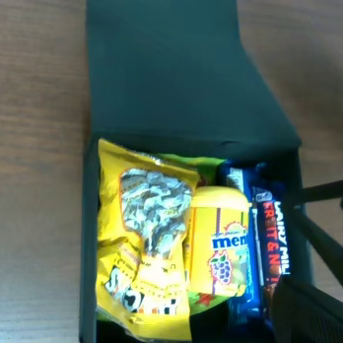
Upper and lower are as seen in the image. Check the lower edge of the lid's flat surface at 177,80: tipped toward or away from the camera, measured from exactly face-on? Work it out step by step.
Normal (right, down, forward): (0.29, -0.64, -0.71)
Result: toward
